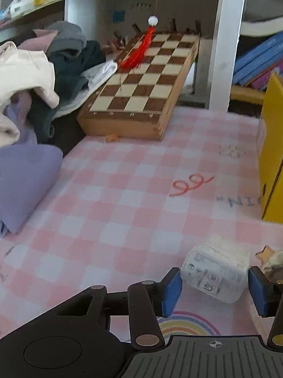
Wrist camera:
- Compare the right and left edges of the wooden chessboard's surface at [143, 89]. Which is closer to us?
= Right.
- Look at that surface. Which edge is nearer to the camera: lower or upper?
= Lower.
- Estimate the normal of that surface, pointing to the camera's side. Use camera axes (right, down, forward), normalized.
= x=-0.23, y=-0.42, z=-0.88
